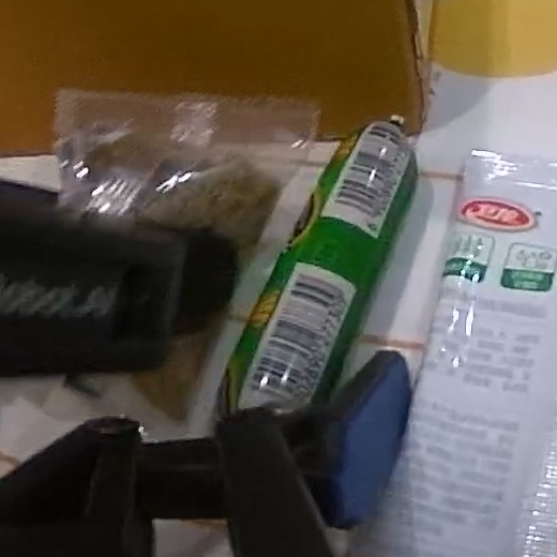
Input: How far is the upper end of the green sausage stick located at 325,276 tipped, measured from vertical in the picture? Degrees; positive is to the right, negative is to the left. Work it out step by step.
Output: Ends: upper 400,122; lower 256,430
Result: 25
